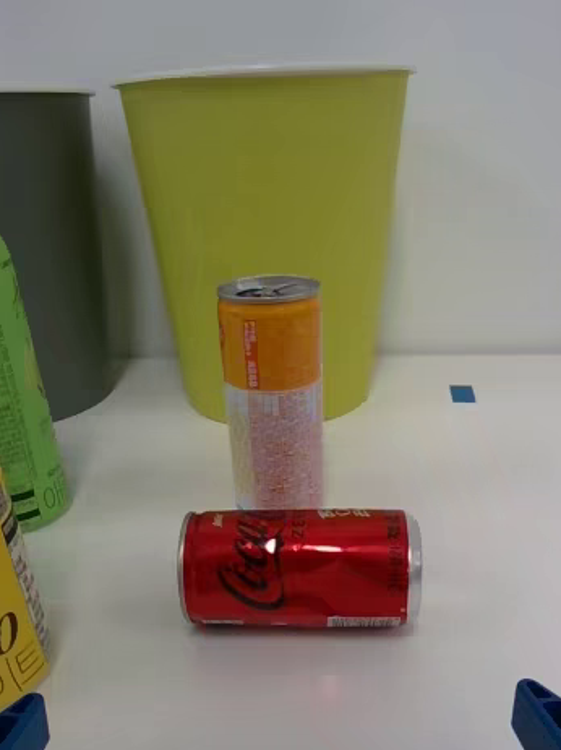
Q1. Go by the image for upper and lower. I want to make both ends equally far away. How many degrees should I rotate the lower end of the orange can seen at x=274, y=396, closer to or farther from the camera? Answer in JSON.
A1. {"turn": "closer", "degrees": 24}

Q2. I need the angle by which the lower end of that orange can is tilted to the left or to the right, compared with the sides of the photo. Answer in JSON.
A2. {"direction": "right", "degrees": 4}

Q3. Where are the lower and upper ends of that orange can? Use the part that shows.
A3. x=281, y=509 and x=266, y=276

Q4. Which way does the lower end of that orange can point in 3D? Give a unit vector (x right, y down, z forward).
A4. (0.06, 0.93, 0.36)

